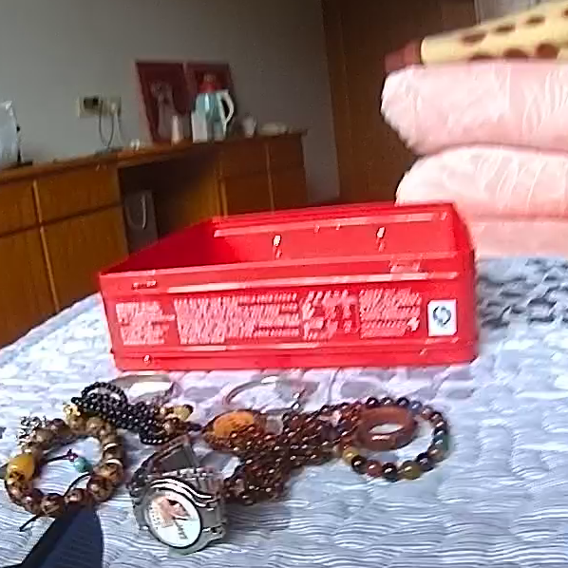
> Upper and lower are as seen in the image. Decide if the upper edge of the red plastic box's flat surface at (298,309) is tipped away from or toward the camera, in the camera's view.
Toward
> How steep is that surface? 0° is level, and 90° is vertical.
90°
